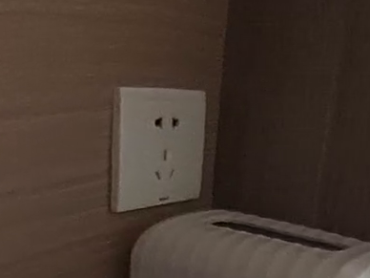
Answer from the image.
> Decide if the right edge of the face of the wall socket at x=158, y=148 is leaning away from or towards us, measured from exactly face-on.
away
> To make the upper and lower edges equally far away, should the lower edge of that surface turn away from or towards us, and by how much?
turn it towards us by 4°
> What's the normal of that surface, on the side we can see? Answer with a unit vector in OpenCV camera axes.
[0.78, 0.05, -0.62]
